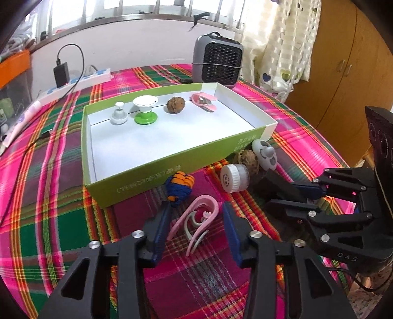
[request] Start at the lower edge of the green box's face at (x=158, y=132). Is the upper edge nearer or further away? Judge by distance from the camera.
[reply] Further away.
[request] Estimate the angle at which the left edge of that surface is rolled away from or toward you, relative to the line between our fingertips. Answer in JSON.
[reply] {"direction": "toward", "degrees": 8}
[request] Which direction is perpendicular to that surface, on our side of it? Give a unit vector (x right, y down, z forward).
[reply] [0.15, -0.67, -0.73]
